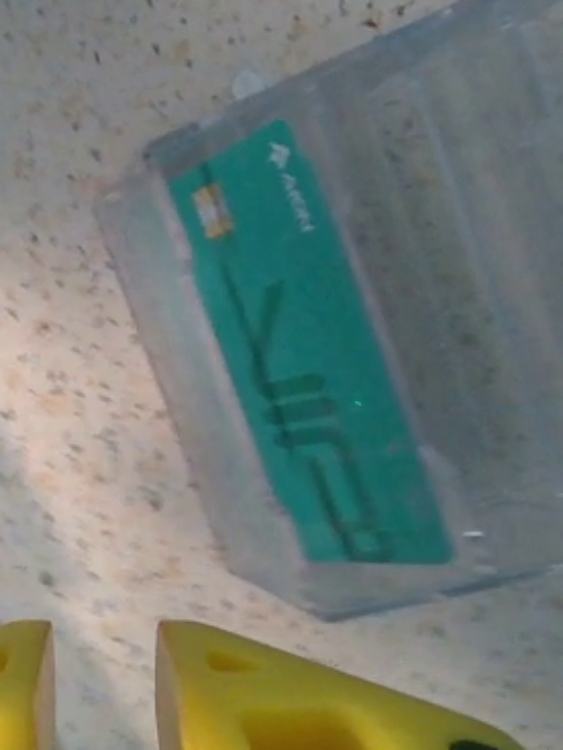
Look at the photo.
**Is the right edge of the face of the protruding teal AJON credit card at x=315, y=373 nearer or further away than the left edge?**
nearer

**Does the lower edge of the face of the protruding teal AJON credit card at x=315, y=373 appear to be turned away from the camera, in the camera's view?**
yes

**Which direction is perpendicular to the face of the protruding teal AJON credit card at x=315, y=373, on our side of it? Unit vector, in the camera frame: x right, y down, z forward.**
x=-0.56, y=0.32, z=-0.77

